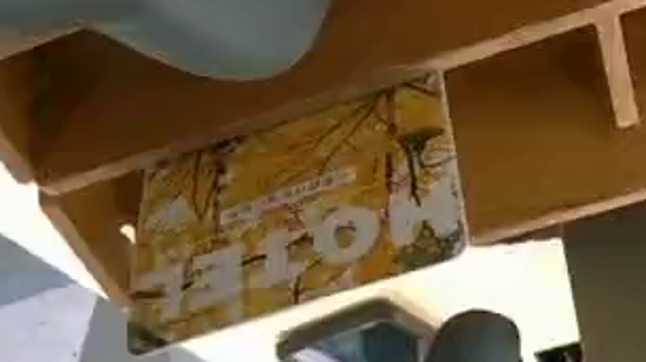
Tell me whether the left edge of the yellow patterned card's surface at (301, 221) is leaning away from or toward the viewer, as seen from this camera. away
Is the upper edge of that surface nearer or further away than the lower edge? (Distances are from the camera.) further away
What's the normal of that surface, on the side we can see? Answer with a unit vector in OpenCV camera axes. x=-0.42, y=-0.64, z=-0.65
